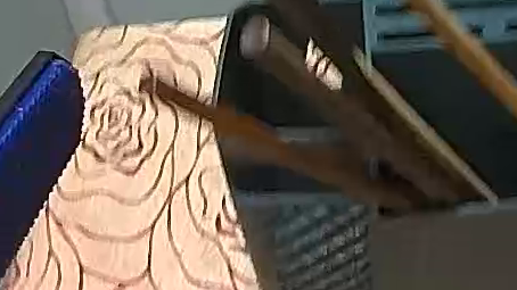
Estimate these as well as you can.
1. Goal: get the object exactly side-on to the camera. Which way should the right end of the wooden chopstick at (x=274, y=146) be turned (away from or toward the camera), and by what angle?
Turn it 50 deg toward the camera
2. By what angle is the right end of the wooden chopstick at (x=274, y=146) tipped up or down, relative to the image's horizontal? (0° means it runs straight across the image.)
26 deg down
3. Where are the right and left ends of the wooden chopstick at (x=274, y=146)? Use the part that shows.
(x=409, y=206) and (x=142, y=78)
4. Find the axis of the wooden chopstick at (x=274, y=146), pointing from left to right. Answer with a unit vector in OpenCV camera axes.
x=0.62, y=0.30, z=0.72
